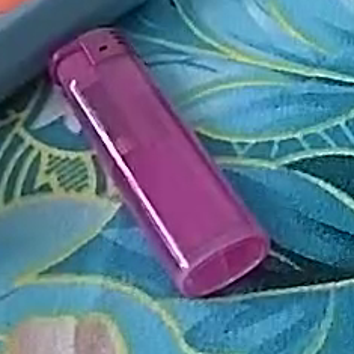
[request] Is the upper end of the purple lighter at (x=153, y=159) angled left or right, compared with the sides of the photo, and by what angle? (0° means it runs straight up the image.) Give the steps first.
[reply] Ends: upper (x=77, y=34); lower (x=233, y=282)
Result: 32° left
